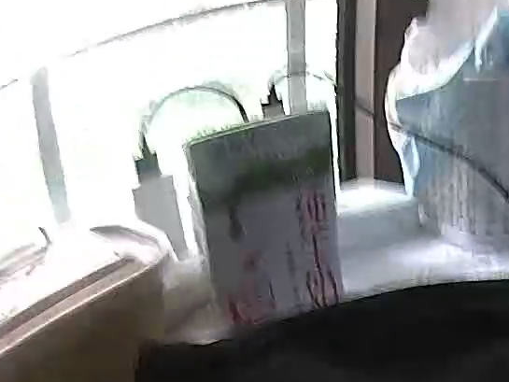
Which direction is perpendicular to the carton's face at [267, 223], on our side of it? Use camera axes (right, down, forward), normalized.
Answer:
x=0.21, y=0.11, z=-0.97
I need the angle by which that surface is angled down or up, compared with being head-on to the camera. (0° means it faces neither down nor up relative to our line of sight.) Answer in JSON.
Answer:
{"direction": "down", "degrees": 10}
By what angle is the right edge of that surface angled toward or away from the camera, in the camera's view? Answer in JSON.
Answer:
{"direction": "away", "degrees": 14}
